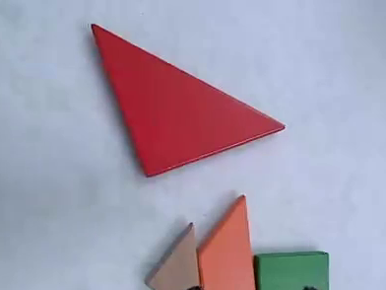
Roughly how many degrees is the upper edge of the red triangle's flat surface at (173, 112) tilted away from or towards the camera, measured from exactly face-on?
away from the camera by 15°
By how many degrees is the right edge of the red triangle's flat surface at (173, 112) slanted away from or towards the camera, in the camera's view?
away from the camera by 5°
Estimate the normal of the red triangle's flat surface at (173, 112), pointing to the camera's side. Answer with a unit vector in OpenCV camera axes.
x=0.12, y=-0.18, z=-0.98
